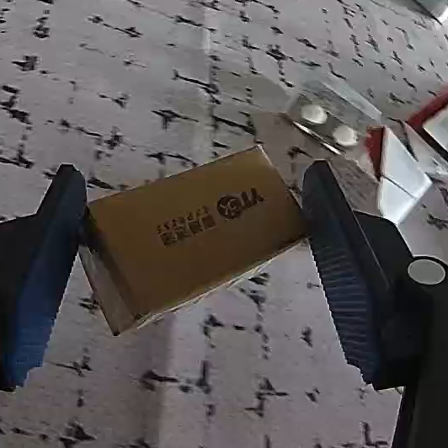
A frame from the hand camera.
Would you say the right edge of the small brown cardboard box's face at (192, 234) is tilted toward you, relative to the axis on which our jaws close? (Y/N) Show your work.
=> Normal (right, down, forward): [0.30, -0.41, -0.86]
Line between the fingertips: [1.00, -0.01, 0.08]
Result: N
